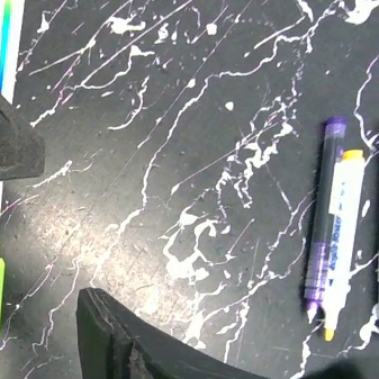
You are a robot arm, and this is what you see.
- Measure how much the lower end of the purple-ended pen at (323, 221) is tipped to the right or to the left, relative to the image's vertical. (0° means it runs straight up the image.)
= left by 7°
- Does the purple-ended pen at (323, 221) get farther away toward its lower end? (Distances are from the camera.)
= no
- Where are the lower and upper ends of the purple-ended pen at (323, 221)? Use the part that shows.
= (311, 321) and (335, 117)
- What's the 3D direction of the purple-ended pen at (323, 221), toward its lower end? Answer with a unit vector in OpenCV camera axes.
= x=-0.10, y=0.98, z=-0.19
